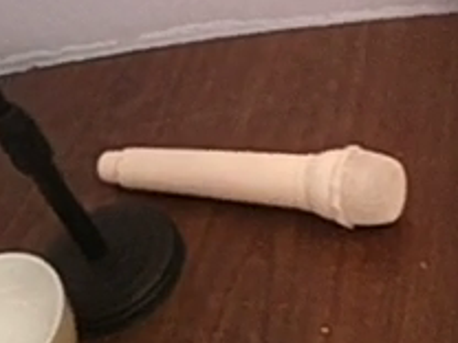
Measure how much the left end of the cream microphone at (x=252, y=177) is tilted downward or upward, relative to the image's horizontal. 5 degrees upward
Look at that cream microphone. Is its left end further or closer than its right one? further
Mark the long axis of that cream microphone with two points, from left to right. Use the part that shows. (x=97, y=165) and (x=406, y=194)
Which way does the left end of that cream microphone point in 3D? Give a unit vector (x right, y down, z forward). [-0.81, -0.06, 0.58]
